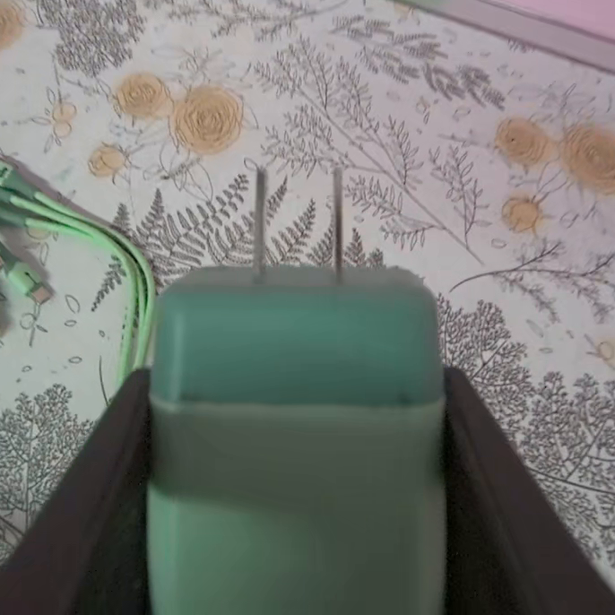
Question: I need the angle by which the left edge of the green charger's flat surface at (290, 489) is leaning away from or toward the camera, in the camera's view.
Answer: 3° away

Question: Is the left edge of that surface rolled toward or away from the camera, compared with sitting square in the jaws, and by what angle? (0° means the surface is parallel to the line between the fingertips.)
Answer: 2° away

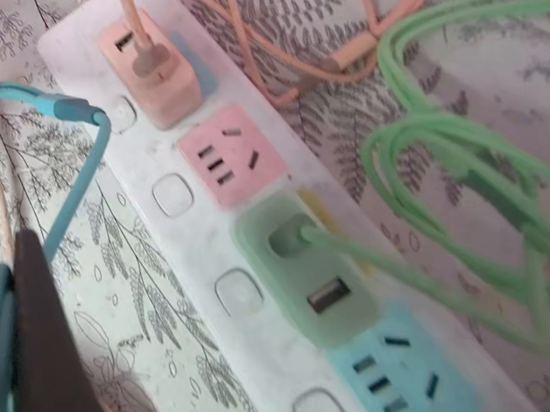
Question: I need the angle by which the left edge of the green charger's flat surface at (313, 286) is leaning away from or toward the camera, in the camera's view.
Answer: 9° toward

